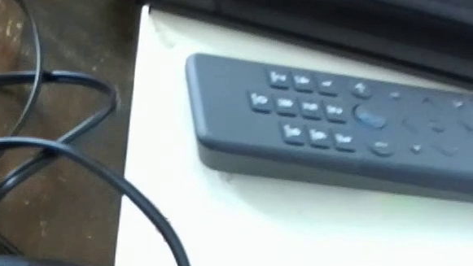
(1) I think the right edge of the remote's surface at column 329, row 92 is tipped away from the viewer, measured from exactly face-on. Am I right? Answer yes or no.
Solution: yes
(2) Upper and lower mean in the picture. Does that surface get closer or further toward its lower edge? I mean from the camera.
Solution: closer
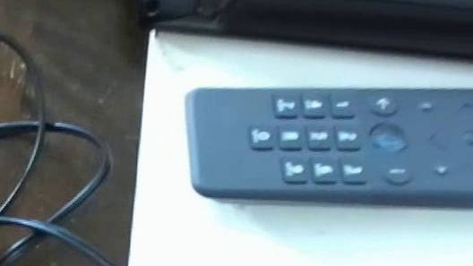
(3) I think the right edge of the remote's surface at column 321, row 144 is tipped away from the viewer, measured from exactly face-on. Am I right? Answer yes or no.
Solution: yes
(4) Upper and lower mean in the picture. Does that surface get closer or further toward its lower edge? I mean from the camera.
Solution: closer
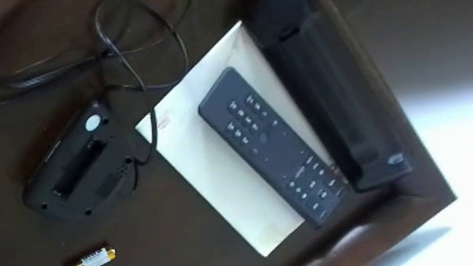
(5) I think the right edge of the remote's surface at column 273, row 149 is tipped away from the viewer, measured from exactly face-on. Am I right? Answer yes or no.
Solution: yes
